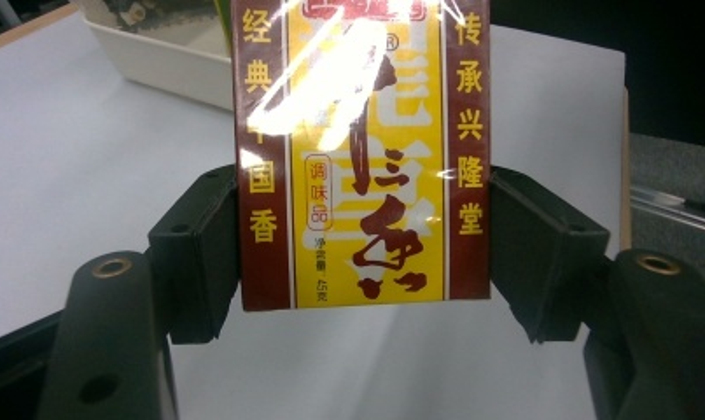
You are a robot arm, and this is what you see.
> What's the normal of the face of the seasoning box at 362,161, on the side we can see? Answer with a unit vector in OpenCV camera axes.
x=0.10, y=-0.11, z=-0.99
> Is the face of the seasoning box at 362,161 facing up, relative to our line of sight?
Yes.
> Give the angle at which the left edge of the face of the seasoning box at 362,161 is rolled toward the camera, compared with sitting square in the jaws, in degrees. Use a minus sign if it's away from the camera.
4
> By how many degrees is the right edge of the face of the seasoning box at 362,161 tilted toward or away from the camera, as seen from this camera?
Away from the camera by 8 degrees.
